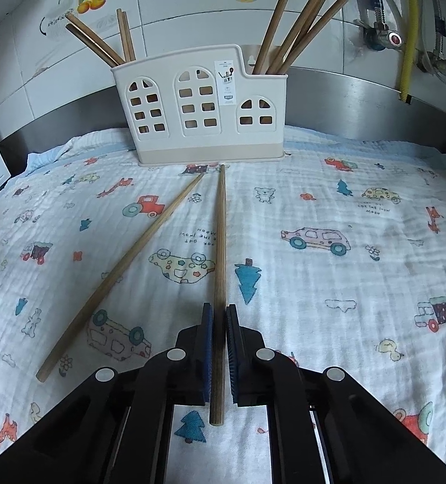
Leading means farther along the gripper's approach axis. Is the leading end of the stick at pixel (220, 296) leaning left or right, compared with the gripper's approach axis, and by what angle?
2 degrees right
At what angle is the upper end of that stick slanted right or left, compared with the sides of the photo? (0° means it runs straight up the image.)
1 degree right
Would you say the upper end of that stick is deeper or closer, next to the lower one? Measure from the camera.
Deeper
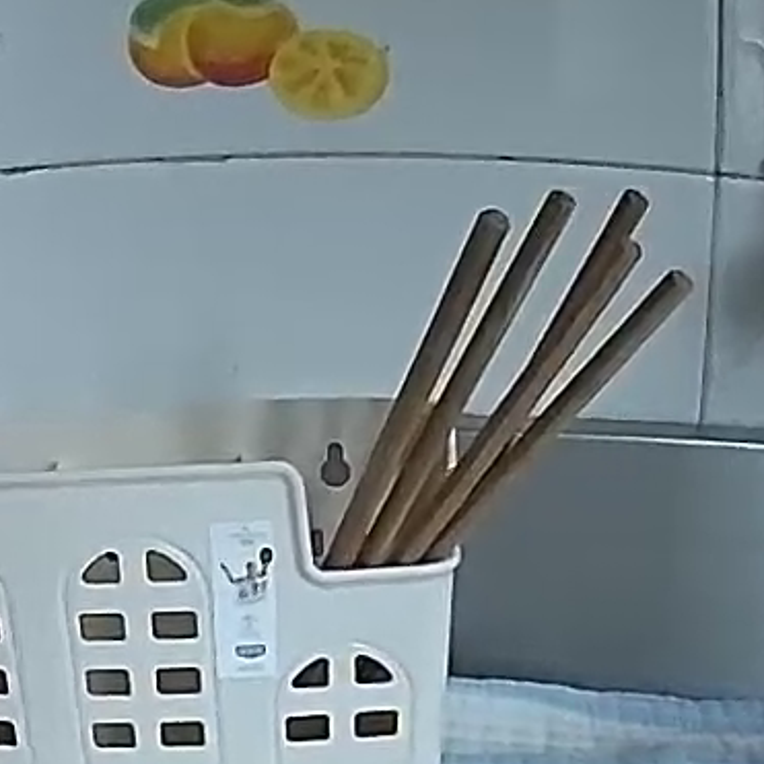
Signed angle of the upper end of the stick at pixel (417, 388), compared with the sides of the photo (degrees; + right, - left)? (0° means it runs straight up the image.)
24
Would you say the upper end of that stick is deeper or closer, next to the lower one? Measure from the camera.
Closer
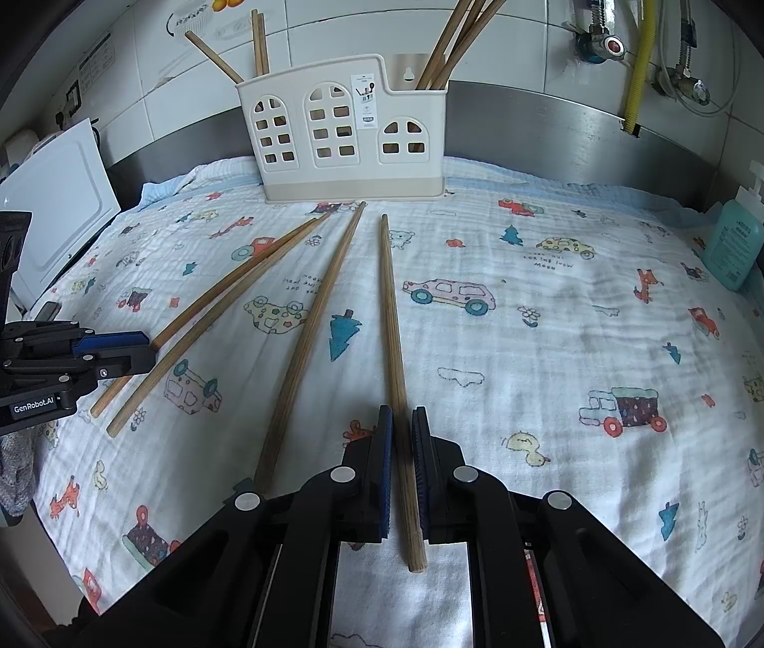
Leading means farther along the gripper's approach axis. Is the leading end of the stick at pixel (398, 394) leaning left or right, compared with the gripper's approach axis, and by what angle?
6 degrees left
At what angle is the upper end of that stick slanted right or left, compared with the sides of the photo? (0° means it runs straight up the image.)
6 degrees left
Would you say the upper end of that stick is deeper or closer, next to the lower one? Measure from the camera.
Deeper
